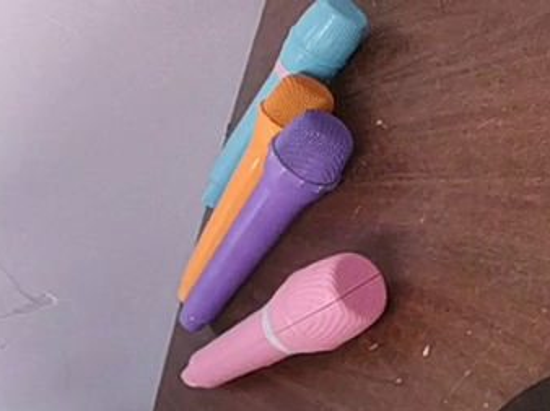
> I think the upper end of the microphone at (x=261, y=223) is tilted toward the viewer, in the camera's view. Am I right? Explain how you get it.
Ends: upper (x=337, y=118); lower (x=187, y=329)
Axis, lower to upper (right, down, forward): x=0.44, y=-0.62, z=-0.65
Result: Yes
